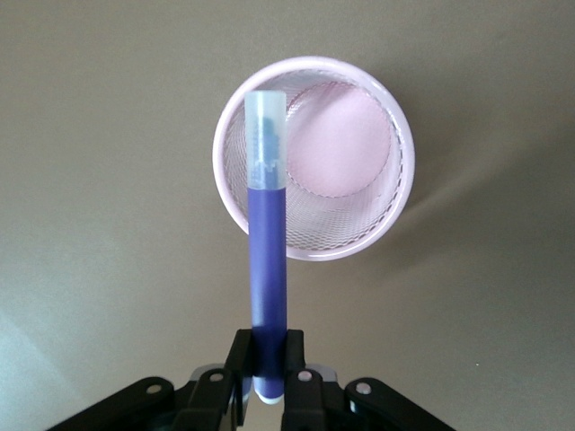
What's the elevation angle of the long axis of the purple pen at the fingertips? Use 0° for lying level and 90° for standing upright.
8 degrees
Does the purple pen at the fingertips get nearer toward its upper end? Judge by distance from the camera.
yes
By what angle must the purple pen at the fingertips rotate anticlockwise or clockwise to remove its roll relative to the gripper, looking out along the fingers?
0 degrees
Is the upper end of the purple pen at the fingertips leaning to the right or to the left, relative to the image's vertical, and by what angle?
to the left by 1 degree
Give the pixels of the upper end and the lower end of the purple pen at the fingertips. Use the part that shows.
(263, 91) and (271, 403)
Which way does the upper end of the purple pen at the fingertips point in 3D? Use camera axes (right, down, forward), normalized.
(-0.01, -0.98, -0.18)
